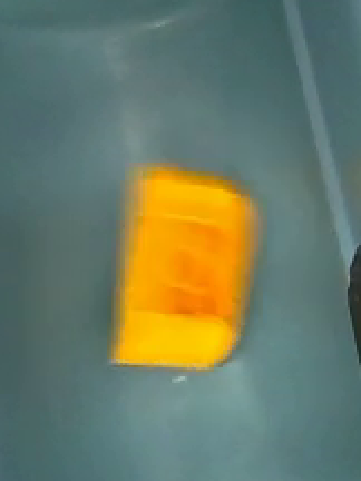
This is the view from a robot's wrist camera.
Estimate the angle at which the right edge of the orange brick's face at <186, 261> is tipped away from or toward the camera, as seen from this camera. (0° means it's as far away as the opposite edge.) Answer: away from the camera by 8 degrees
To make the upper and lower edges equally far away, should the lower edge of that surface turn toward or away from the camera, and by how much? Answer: turn it away from the camera by 5 degrees
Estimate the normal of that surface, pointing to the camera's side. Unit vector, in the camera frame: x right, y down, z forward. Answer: [0.12, -0.11, -0.99]
